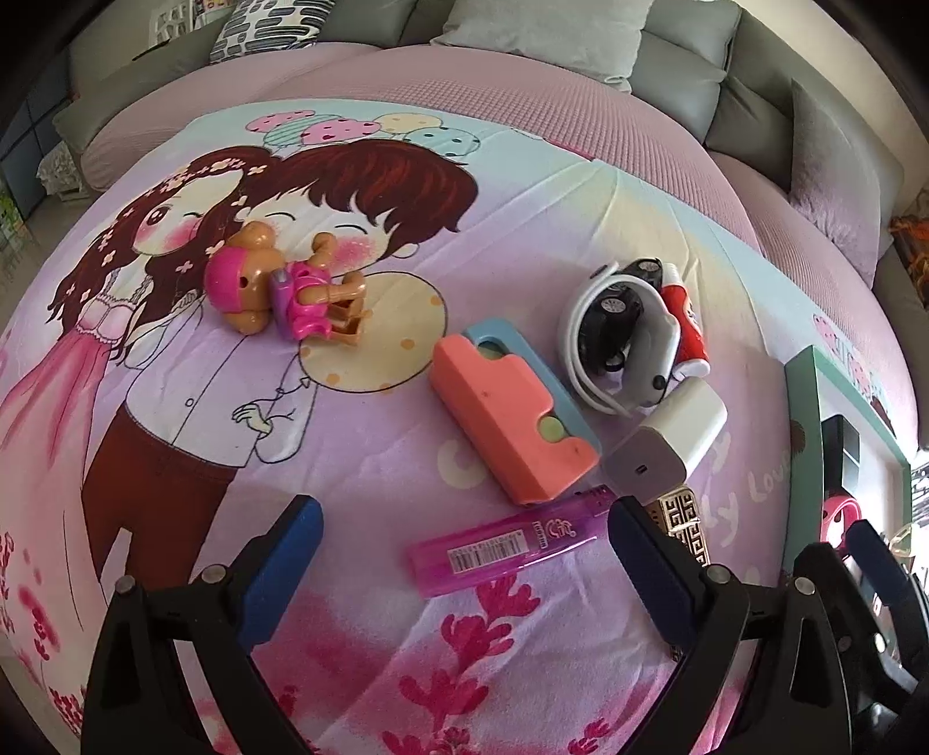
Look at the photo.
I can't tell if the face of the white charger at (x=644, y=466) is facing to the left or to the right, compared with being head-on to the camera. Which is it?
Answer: Left.
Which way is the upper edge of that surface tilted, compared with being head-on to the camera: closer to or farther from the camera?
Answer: Closer.
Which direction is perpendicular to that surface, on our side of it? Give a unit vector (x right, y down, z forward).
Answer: x=-0.78, y=0.45, z=-0.44
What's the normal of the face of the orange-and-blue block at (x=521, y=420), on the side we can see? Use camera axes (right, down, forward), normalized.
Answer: x=0.17, y=-0.47, z=-0.87
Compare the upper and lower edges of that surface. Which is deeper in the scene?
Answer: Upper.
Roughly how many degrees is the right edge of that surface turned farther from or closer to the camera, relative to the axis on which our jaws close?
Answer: 9 deg farther.
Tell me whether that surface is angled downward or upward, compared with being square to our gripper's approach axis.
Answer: Up.
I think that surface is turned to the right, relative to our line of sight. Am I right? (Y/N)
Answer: Y
